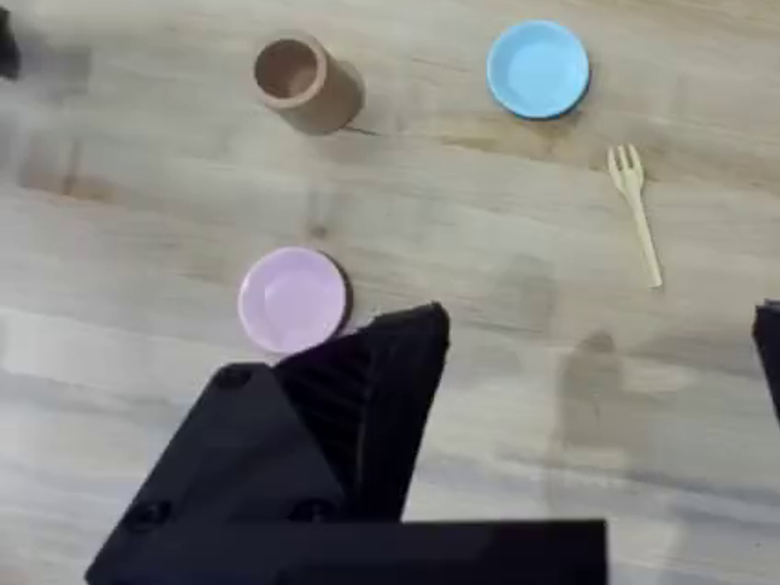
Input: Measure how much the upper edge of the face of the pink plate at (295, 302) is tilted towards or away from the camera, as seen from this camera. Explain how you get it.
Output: Normal (right, down, forward): [-0.39, -0.18, -0.90]
Result: Away by 11 degrees.
